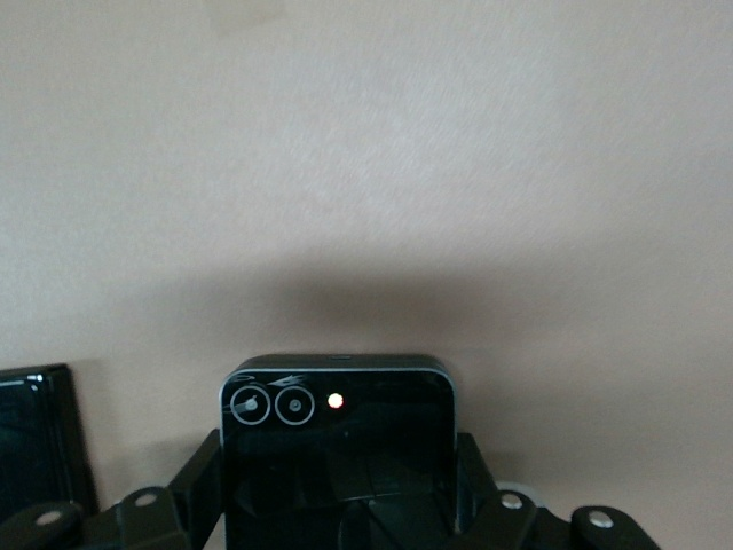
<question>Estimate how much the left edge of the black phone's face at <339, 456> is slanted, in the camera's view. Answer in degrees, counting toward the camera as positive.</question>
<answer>-4</answer>
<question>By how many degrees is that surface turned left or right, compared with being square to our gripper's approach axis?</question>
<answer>0 deg</answer>
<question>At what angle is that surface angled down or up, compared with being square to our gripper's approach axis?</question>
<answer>3 deg up</answer>
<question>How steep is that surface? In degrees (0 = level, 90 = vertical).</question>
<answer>5 deg</answer>
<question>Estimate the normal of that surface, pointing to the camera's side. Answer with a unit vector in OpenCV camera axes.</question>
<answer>x=0.00, y=0.02, z=-1.00</answer>
